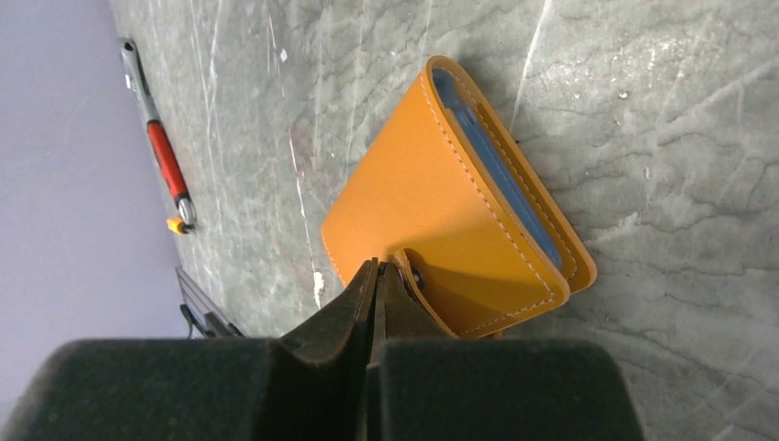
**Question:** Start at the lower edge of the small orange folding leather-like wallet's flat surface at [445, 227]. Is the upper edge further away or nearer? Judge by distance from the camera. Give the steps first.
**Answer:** Normal (right, down, forward): x=-0.79, y=0.29, z=-0.54
Result: nearer

